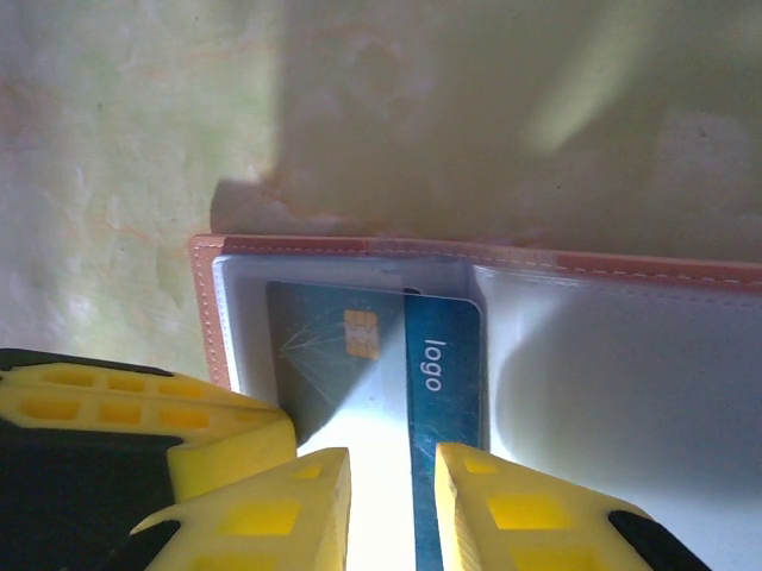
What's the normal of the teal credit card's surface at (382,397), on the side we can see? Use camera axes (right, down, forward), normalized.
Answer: [-0.50, 0.24, -0.83]
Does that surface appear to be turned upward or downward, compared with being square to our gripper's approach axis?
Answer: Upward.
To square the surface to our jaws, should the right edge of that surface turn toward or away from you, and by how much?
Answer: Turn it 29 deg away from me.
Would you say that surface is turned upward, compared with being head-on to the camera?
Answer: No.
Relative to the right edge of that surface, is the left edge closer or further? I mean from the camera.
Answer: Further.
